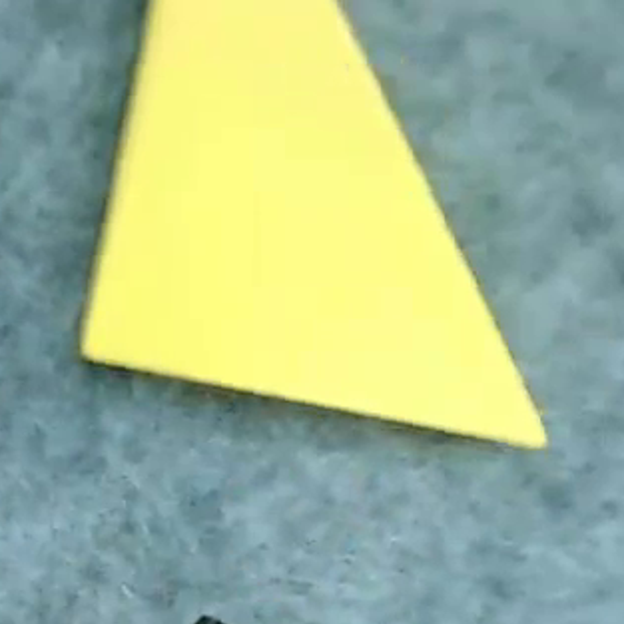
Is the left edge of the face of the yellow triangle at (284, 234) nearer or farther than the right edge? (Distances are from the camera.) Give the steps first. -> Normal (right, down, forward): (0.26, 0.20, -0.94)
Result: Nearer.
